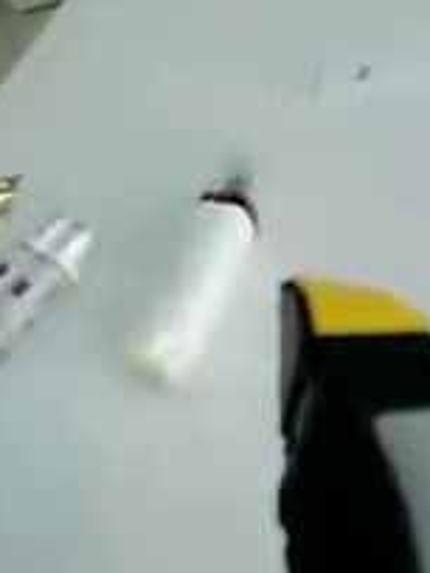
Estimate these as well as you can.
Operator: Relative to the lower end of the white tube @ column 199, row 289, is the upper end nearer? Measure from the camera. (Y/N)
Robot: N
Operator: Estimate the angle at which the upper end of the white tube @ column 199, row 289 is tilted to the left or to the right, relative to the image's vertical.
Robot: 23 deg to the right
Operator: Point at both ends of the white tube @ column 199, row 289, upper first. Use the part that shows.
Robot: column 237, row 195 and column 156, row 382
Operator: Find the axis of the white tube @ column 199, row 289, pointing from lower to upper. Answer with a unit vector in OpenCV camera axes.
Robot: [0.33, -0.87, 0.36]
